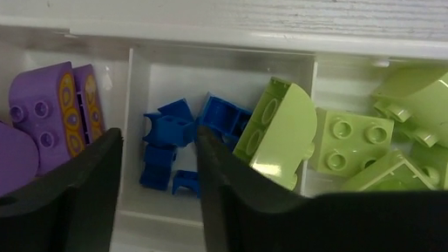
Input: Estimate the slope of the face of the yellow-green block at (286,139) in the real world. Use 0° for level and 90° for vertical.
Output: 11°
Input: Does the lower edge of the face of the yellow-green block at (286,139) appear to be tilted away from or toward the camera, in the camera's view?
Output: away
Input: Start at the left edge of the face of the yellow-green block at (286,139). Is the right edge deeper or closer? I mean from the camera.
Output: deeper
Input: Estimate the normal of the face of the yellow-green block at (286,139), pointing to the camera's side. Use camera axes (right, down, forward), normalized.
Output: [0.13, 0.21, -0.97]
